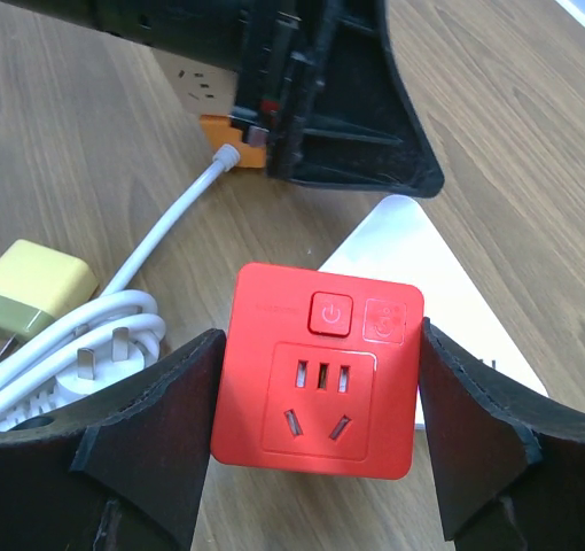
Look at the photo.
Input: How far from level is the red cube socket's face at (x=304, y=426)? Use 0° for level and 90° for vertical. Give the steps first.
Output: Normal (right, down, forward): [0.01, -0.25, -0.97]
Up: [0.04, -0.50, -0.87]
Result: 15 deg
